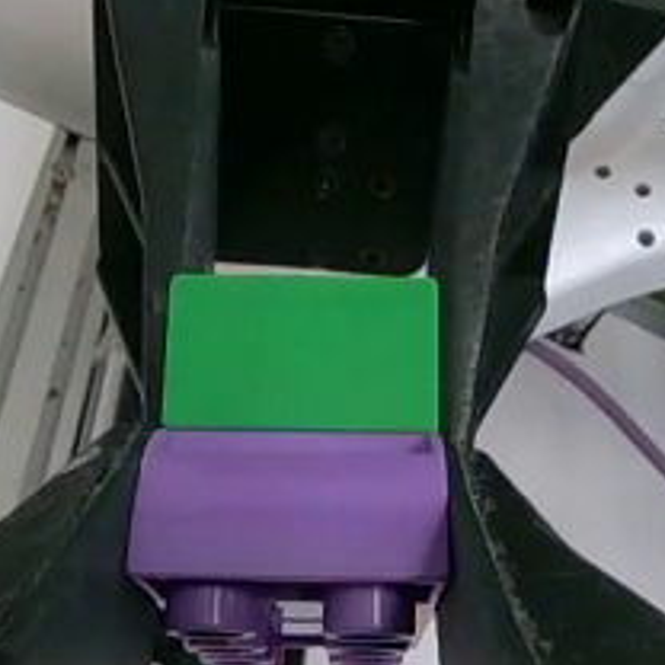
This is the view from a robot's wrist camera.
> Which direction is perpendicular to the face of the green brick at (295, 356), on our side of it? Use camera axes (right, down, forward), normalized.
[0.02, -0.32, -0.95]
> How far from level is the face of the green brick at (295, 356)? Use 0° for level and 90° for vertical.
36°
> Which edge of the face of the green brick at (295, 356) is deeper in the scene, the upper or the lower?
upper
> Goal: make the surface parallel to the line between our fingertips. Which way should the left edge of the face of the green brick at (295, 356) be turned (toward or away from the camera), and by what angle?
turn it away from the camera by 2°
